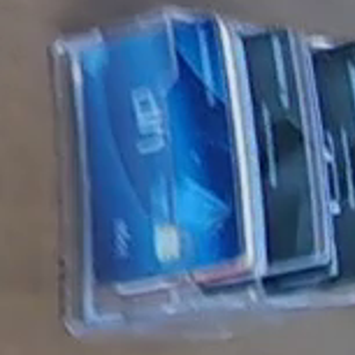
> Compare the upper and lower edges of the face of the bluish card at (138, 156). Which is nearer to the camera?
lower
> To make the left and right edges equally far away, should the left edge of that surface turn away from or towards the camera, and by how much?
turn it towards the camera by 25 deg
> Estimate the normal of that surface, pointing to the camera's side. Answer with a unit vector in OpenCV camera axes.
[-0.37, -0.15, -0.92]
